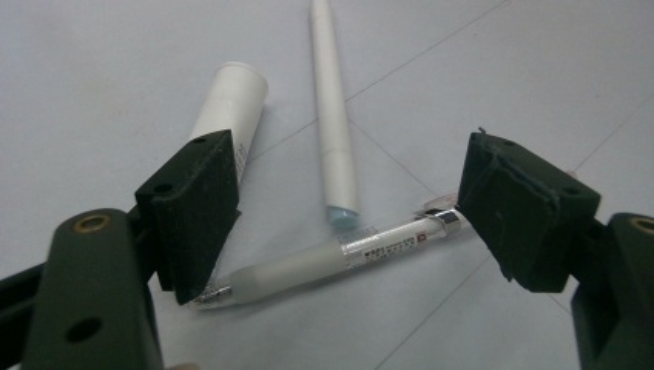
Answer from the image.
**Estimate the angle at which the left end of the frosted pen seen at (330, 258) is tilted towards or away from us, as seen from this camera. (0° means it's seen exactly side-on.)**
3 deg towards

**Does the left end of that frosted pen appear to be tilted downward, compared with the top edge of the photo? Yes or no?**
yes

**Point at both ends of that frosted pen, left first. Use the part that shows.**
(189, 303) and (463, 216)

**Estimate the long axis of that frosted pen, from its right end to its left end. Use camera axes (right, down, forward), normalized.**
[-0.95, 0.28, -0.10]

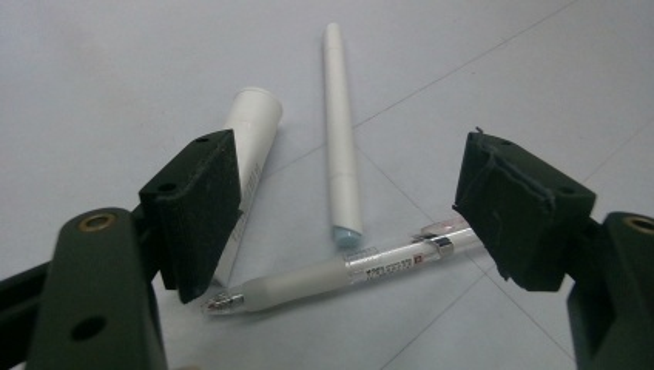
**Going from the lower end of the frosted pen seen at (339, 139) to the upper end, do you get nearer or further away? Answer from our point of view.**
further away

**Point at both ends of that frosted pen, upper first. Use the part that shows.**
(330, 23) and (347, 246)

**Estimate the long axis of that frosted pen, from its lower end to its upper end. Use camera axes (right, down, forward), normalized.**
[-0.03, -0.81, 0.59]

